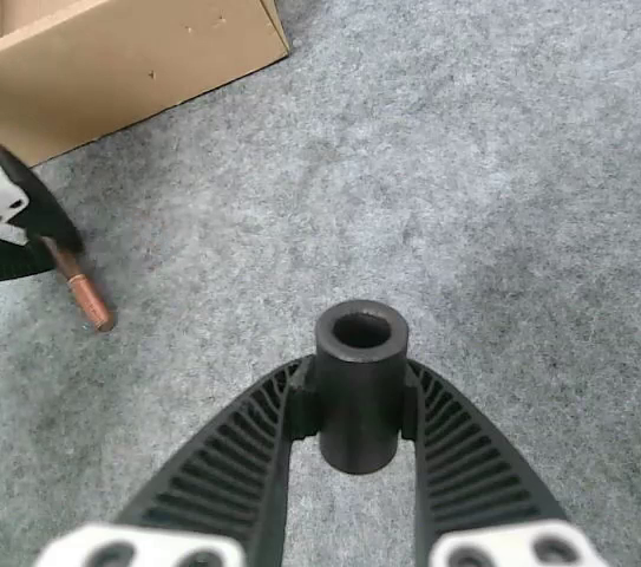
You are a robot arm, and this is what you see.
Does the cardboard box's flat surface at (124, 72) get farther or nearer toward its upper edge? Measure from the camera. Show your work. Normal (right, down, forward): [0.27, 0.88, -0.40]
Result: Nearer
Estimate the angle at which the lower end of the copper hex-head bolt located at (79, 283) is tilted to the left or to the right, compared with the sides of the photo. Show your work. Ends: lower (109, 330); upper (47, 234)
Result: To the right by 33 deg
